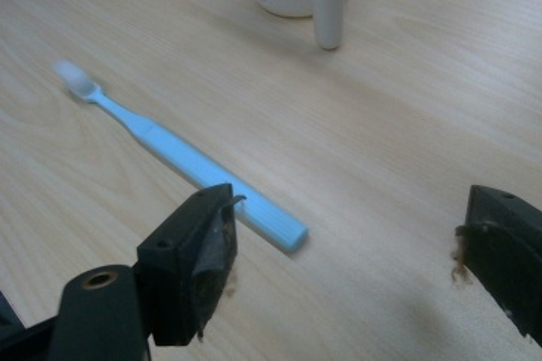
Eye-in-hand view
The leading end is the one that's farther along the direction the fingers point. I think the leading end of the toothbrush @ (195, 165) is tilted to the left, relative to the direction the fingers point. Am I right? Yep
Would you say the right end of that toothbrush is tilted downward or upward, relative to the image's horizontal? Down
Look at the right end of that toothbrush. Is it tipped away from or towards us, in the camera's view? Towards
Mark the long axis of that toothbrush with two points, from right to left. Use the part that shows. (304, 241) and (54, 66)
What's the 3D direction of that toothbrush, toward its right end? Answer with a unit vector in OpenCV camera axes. x=0.74, y=0.48, z=-0.47
